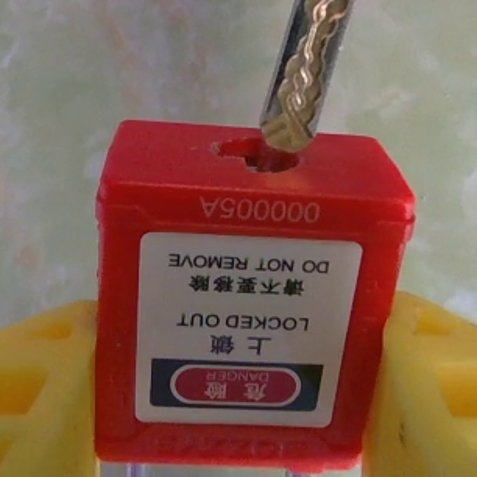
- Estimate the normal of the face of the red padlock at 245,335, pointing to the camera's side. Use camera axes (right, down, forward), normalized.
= [0.05, 0.56, -0.83]
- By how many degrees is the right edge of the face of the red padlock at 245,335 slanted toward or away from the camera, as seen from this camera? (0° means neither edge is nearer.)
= 5° away from the camera
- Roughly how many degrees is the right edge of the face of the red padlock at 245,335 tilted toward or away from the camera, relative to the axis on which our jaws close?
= 3° away from the camera
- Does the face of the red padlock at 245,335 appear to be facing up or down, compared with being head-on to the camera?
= Down
